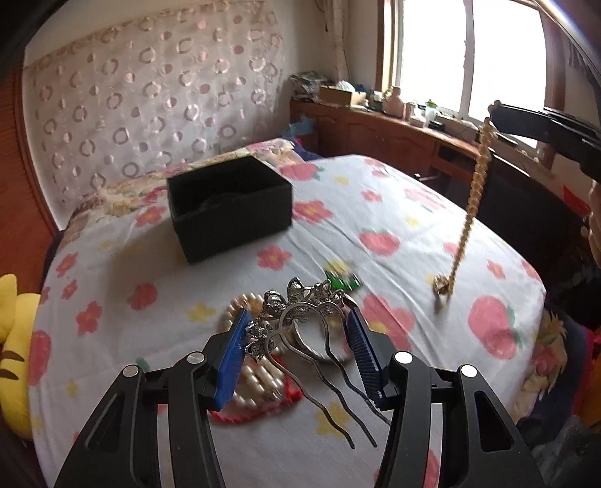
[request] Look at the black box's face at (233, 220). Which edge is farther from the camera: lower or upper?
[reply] lower
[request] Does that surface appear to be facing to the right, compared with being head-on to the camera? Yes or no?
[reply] yes
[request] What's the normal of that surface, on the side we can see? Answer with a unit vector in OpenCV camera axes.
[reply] x=0.53, y=0.55, z=-0.64
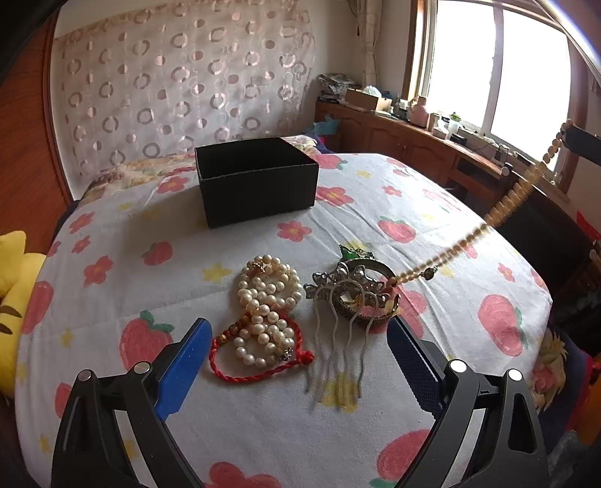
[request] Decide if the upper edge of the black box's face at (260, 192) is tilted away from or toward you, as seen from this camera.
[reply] toward
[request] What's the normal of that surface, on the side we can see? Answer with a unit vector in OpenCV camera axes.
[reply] x=0.43, y=0.61, z=-0.66
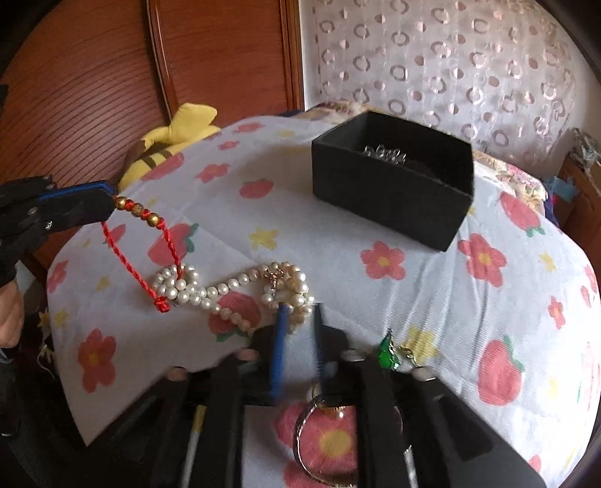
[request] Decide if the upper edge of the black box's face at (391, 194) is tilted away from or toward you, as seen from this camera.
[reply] toward
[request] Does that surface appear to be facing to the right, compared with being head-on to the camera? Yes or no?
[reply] no
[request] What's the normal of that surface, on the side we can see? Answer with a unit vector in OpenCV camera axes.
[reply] x=-0.57, y=0.64, z=-0.51
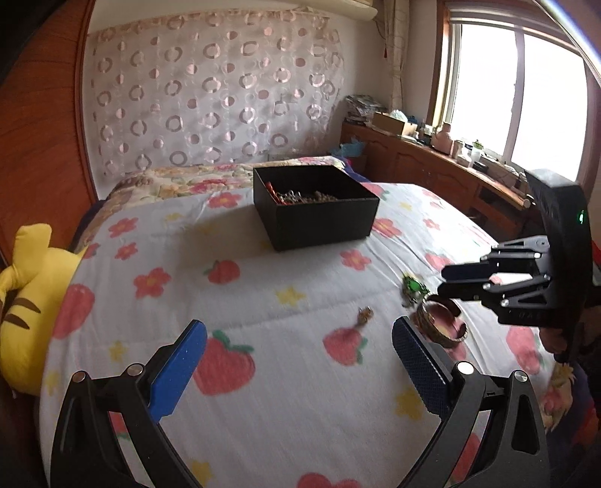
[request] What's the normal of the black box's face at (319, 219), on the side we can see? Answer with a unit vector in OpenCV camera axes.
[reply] x=0.35, y=0.59, z=-0.73
